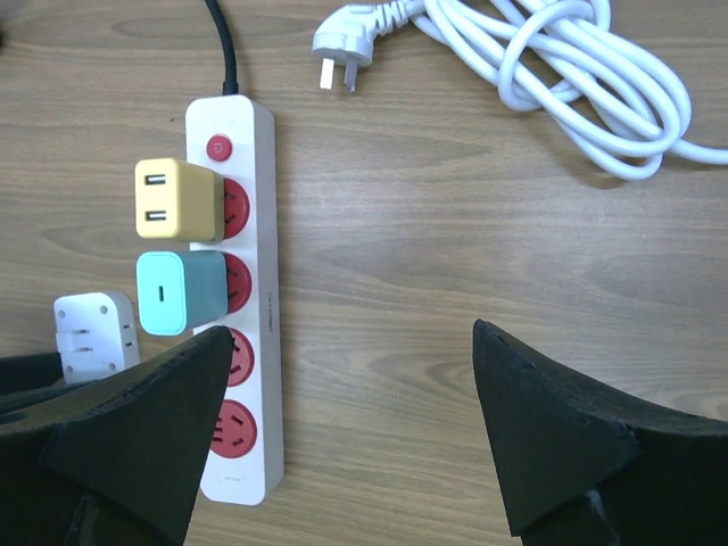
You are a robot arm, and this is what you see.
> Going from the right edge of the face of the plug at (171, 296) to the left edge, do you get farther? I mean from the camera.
yes
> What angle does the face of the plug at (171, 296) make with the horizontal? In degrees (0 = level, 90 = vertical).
1°
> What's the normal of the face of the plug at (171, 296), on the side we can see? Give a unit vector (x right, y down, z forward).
[-0.23, 0.06, -0.97]
